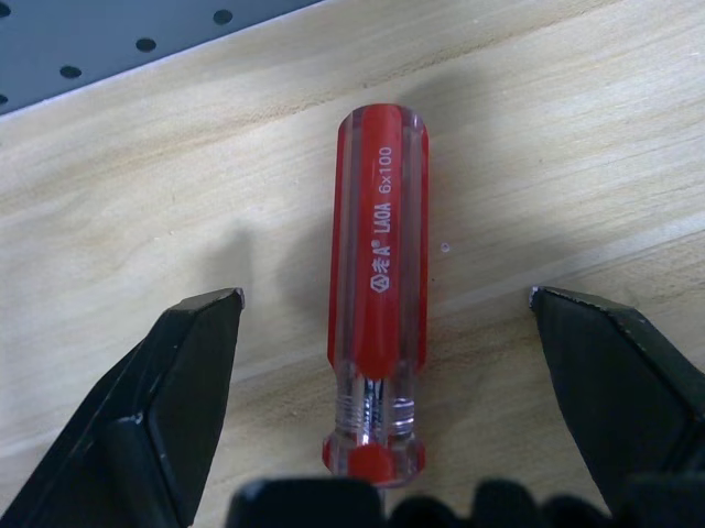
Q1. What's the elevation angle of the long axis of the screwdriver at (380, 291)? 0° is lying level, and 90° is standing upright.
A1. 2 degrees

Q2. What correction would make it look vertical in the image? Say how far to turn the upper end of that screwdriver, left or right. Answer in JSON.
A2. {"turn": "left", "degrees": 1}

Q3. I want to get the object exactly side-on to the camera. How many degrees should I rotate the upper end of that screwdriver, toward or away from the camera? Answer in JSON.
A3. {"turn": "toward", "degrees": 6}

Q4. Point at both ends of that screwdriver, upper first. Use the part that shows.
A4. (383, 104) and (375, 487)

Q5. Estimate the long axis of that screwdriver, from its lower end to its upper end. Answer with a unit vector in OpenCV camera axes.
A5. [0.03, -0.99, 0.16]

